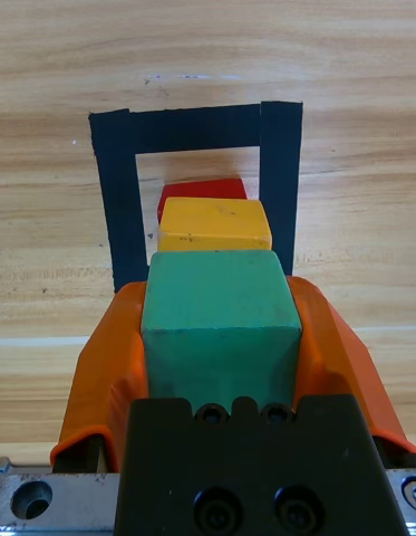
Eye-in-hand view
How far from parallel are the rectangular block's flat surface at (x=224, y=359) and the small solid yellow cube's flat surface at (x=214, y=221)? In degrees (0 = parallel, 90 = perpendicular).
85 degrees
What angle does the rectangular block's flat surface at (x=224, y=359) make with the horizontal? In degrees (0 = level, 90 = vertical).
2 degrees
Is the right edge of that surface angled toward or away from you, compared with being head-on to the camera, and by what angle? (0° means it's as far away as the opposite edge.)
away from me by 4 degrees
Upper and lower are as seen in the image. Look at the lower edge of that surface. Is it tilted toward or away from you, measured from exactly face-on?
away from me
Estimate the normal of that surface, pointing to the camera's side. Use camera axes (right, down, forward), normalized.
x=0.03, y=0.47, z=-0.88
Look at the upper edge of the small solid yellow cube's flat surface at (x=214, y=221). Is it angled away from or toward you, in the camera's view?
away from me
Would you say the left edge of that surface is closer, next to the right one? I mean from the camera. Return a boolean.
true
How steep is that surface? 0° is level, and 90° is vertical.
83 degrees
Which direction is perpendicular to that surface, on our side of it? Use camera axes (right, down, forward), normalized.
x=0.11, y=-0.83, z=-0.55
